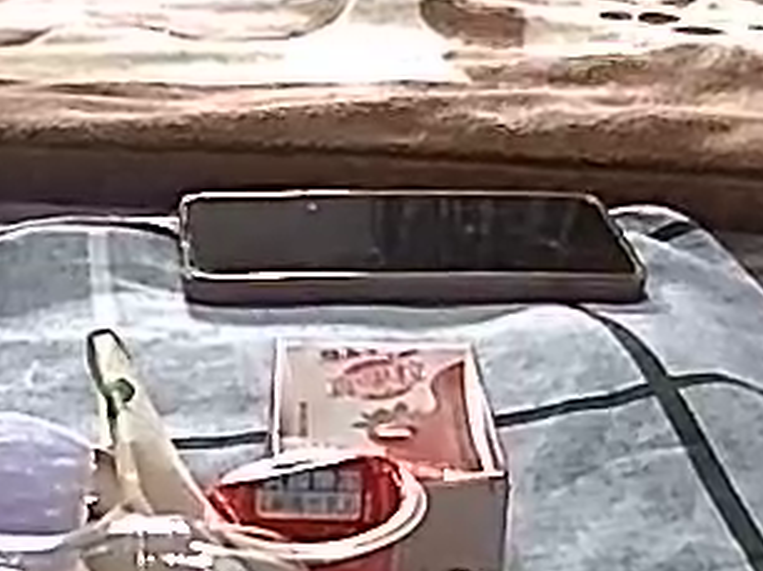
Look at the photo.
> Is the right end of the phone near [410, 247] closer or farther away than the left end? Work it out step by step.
Ends: right [643, 251]; left [178, 250]
Axis, left to right (right, down, forward): [0.99, -0.01, 0.14]
Result: Farther away.
